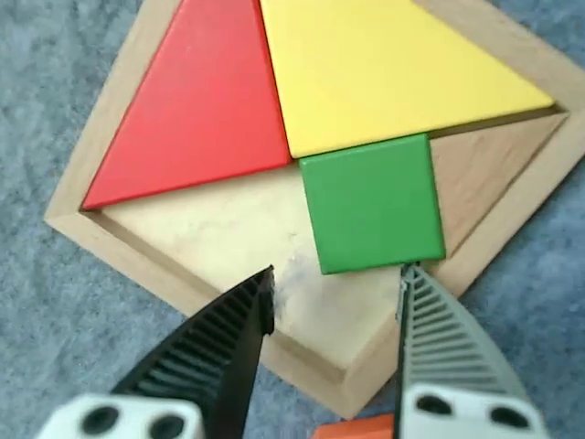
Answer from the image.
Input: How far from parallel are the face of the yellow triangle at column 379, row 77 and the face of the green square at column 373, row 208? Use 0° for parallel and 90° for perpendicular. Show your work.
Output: Normal (right, down, forward): (-0.15, 0.19, -0.97)
Other normal: (-0.15, 0.22, -0.96)
Result: 2°.
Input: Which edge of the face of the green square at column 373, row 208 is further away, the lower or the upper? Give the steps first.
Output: Normal (right, down, forward): (-0.15, 0.22, -0.96)
Result: Lower.
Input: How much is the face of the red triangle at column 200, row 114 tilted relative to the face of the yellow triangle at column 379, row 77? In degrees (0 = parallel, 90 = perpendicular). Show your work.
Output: Normal (right, down, forward): (-0.16, 0.20, -0.97)
Other normal: (-0.15, 0.19, -0.97)
Result: 1°.
